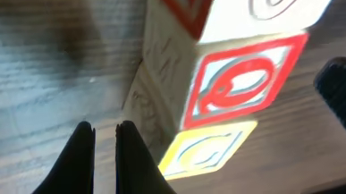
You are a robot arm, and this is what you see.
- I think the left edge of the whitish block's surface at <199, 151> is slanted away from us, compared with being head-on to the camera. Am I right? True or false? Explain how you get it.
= Normal (right, down, forward): x=0.40, y=0.74, z=-0.54
Result: false
